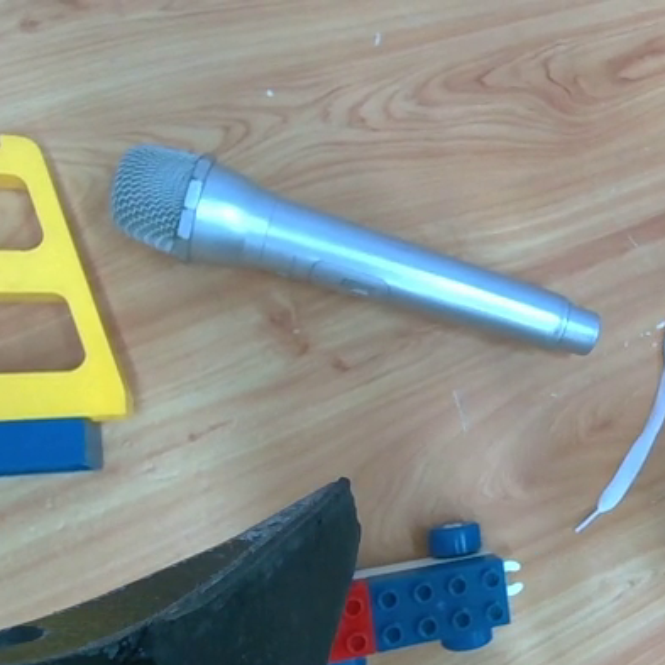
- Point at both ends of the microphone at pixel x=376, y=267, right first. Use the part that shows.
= x=598, y=335 and x=111, y=186
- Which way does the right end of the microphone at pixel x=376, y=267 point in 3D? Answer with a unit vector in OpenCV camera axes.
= x=0.96, y=0.25, z=0.11
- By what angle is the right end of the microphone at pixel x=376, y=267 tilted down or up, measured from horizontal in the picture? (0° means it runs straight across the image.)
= down by 17 degrees
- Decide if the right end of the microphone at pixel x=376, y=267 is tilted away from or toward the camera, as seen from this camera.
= away from the camera
